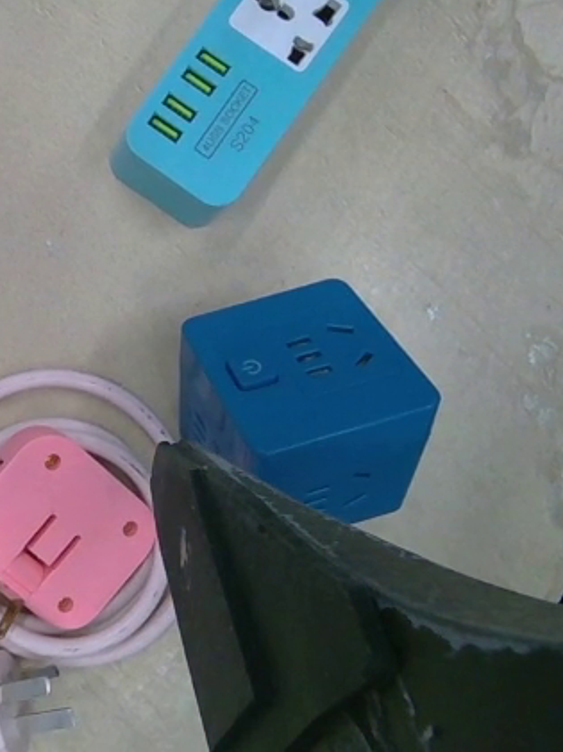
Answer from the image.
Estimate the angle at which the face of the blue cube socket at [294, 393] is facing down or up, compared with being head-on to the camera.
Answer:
up by 39 degrees
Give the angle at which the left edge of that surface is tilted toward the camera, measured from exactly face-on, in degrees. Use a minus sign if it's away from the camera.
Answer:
8
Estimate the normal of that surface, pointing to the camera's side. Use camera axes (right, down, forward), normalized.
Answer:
x=0.09, y=-0.64, z=-0.76
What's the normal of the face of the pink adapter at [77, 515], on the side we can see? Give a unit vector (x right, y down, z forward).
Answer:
x=0.53, y=0.15, z=-0.83
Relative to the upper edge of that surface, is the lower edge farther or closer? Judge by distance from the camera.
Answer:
farther
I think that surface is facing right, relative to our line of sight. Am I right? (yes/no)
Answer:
yes
